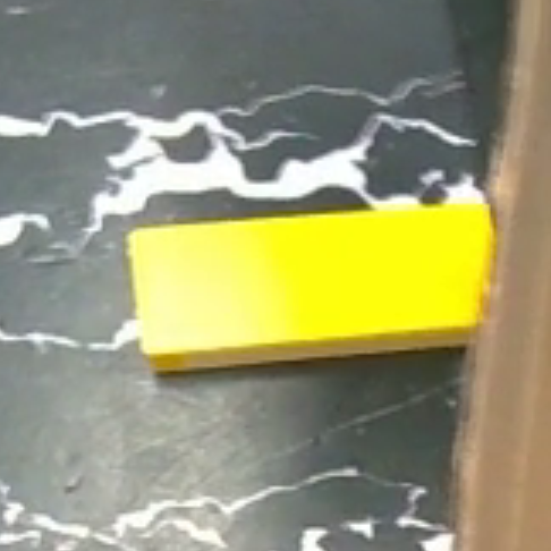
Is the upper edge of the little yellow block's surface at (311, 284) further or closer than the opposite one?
Further.
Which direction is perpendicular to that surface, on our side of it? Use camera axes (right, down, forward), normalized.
x=-0.02, y=-0.35, z=-0.94
